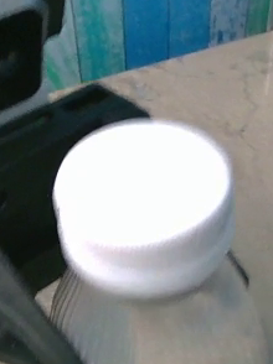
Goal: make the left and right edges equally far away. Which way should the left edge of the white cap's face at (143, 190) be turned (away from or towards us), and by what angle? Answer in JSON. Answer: {"turn": "towards", "degrees": 4}
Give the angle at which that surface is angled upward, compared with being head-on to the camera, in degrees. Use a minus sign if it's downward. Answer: 44
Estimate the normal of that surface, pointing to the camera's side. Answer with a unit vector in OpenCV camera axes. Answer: x=-0.07, y=-0.70, z=-0.71
